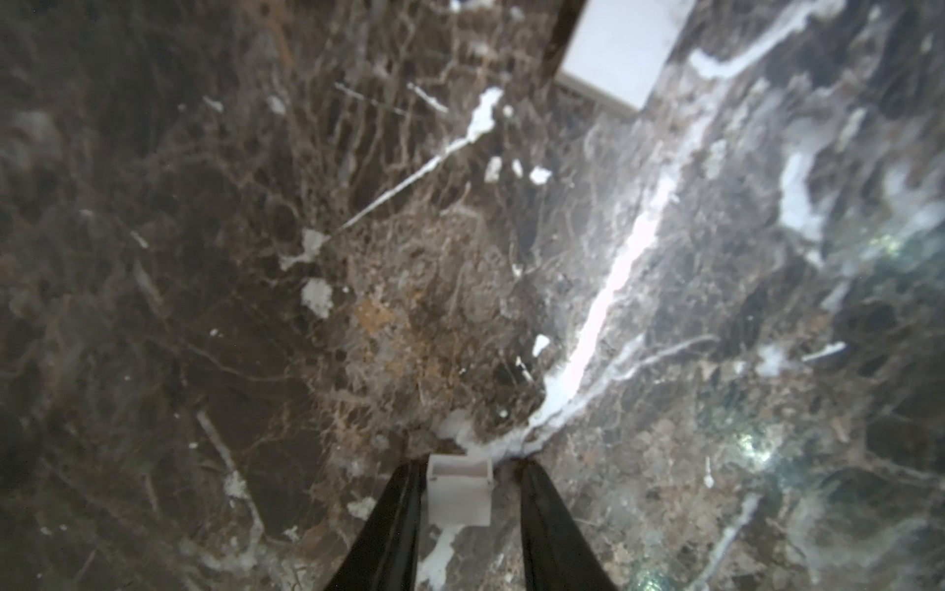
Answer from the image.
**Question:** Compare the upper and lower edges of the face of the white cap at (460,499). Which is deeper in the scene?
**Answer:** Lower

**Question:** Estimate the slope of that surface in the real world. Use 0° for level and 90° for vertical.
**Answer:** 3 deg

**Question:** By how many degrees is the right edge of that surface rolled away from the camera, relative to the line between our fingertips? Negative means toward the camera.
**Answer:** -2

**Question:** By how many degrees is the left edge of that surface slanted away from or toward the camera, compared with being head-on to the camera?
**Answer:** 5 deg away

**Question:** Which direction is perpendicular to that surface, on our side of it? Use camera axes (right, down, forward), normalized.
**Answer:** x=-0.03, y=0.33, z=-0.94

